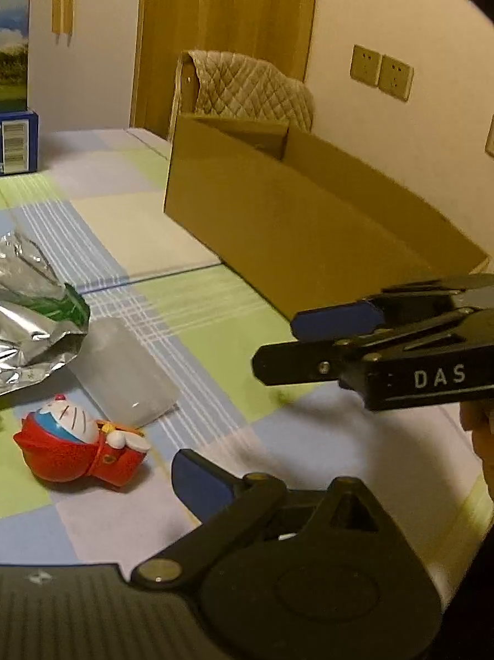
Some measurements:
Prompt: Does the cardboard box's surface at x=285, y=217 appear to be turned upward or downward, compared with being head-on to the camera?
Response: Down.

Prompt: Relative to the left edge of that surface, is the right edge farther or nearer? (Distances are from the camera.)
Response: Nearer.

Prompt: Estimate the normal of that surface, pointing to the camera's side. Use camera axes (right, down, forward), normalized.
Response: x=-0.70, y=0.27, z=-0.66

